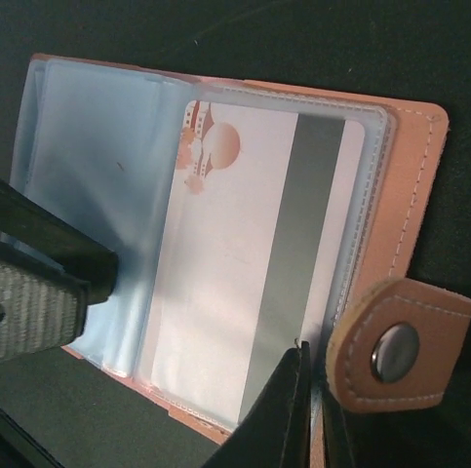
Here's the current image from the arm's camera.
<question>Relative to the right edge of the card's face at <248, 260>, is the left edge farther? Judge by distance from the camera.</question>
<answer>Yep.</answer>
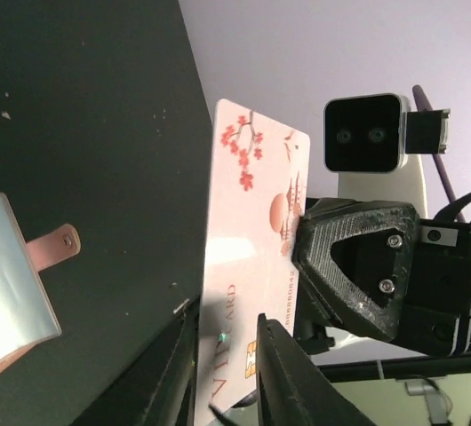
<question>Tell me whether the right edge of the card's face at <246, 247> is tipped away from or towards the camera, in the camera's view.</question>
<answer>Away from the camera.</answer>
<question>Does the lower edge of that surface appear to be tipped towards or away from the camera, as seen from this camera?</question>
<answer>Away from the camera.</answer>
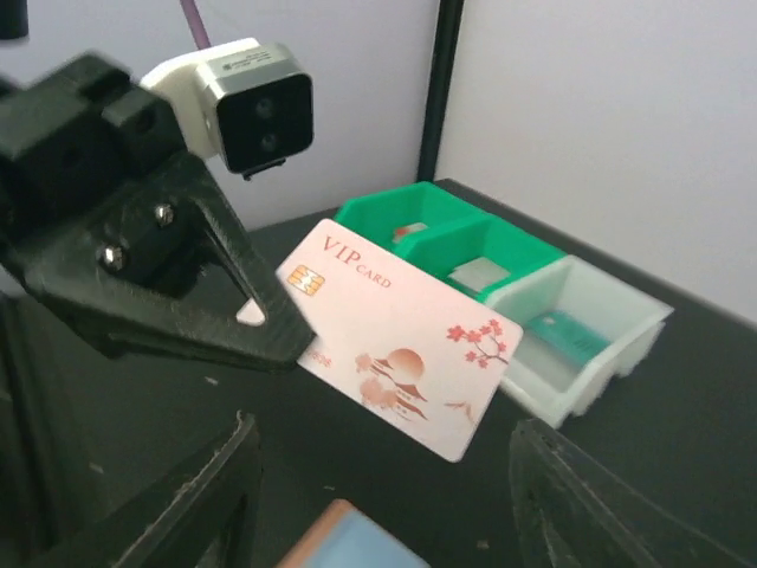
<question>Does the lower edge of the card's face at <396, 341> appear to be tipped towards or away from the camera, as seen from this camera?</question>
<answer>Towards the camera.</answer>
